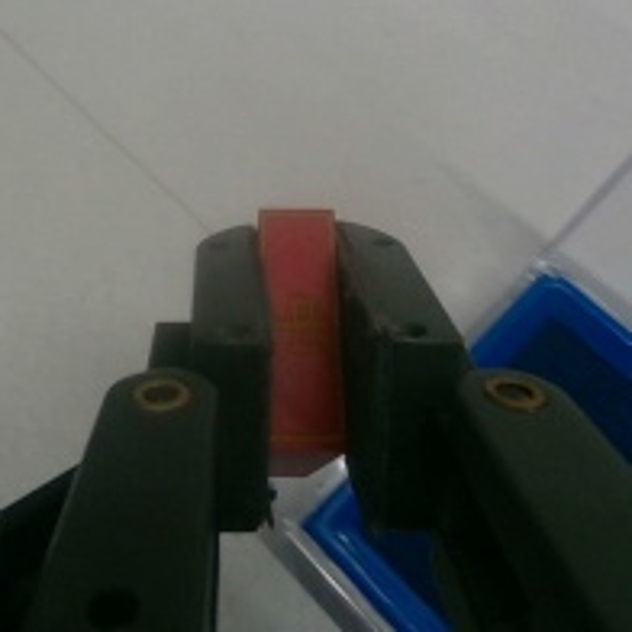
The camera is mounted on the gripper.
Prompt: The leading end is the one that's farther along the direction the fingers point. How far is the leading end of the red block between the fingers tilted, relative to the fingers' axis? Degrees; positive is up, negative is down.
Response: 44

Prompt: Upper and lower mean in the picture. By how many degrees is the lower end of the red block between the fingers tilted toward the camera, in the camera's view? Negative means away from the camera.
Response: 21

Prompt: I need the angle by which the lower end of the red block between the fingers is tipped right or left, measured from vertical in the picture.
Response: right by 4°

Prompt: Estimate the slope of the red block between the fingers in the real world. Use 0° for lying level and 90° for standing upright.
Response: 1°

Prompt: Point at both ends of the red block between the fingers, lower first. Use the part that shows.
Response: [314, 475] and [295, 209]

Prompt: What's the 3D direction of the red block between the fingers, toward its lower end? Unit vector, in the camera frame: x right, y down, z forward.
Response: x=0.07, y=0.92, z=-0.38

